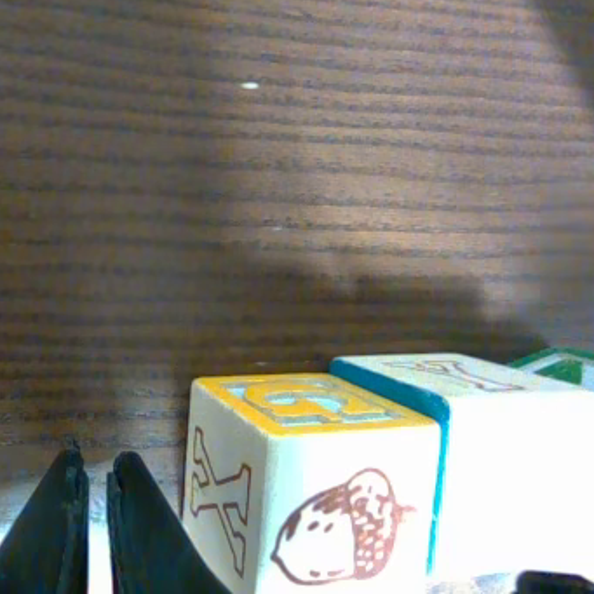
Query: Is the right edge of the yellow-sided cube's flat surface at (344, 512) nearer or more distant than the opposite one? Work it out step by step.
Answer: Normal (right, down, forward): x=0.50, y=0.10, z=-0.86
Result: More distant
